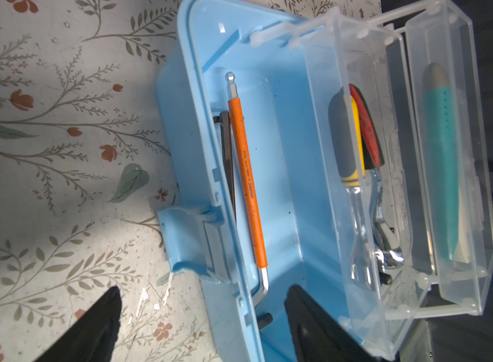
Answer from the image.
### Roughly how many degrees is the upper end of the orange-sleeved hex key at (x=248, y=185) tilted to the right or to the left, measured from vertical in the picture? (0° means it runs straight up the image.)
Left by 10 degrees.

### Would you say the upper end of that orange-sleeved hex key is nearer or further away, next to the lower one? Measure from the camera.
Nearer.

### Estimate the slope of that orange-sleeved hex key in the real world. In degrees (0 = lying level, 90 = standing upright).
4 degrees.

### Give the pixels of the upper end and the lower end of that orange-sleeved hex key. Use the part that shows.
(x=228, y=72) and (x=268, y=305)

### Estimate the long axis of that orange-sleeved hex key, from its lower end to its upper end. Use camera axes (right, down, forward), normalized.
[-0.17, -0.97, -0.19]

